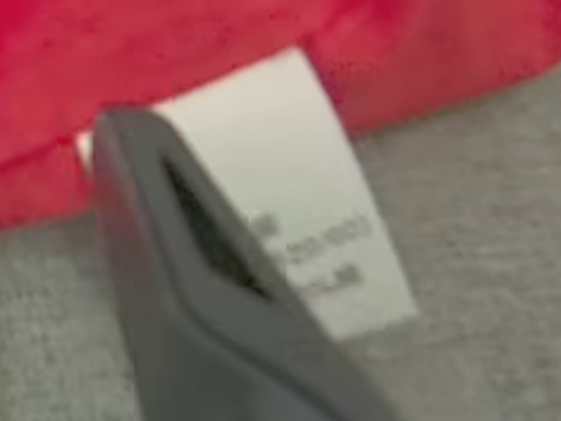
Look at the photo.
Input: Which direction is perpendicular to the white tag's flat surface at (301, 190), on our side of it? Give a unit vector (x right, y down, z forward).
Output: x=0.14, y=0.19, z=-0.97
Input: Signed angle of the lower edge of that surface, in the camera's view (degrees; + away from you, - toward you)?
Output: 10
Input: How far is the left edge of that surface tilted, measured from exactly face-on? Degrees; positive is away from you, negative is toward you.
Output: -9
